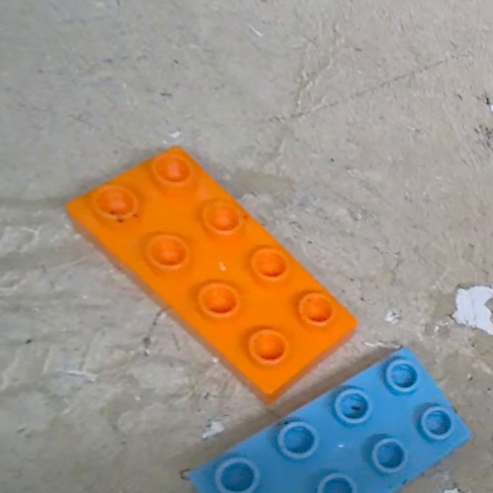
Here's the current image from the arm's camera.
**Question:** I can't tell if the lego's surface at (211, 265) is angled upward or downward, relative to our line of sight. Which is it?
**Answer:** up

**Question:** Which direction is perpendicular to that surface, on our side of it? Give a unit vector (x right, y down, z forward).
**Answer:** x=-0.02, y=-0.46, z=-0.89

